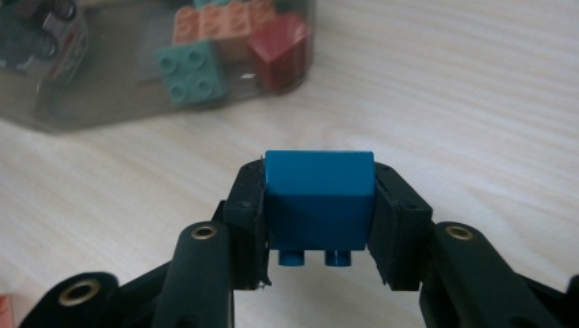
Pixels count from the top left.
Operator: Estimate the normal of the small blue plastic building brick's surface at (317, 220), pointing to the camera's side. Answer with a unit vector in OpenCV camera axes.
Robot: (-0.03, 0.39, -0.92)
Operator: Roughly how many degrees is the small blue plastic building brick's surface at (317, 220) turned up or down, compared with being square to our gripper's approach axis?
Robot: 5° down.
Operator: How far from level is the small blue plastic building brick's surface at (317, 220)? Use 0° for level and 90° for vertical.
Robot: 45°.
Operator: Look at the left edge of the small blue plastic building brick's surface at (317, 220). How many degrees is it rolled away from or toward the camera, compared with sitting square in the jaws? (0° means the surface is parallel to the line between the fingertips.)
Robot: 2° away.
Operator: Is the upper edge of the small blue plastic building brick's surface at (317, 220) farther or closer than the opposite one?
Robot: Closer.
